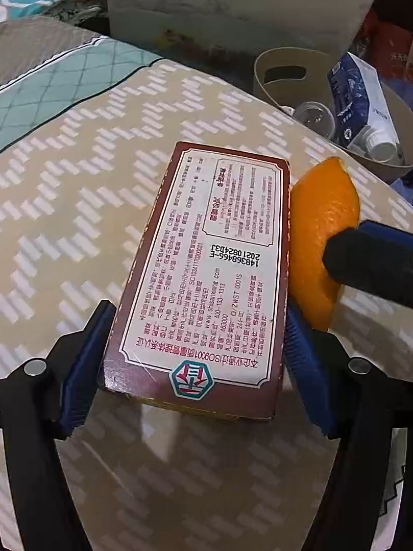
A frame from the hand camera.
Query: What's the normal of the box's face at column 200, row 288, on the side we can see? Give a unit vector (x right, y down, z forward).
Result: [0.08, -0.45, -0.89]
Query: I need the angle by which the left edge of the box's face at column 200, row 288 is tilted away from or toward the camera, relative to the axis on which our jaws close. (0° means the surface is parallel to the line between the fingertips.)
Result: toward by 3 deg
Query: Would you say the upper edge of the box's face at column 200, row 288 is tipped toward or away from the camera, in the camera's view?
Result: away
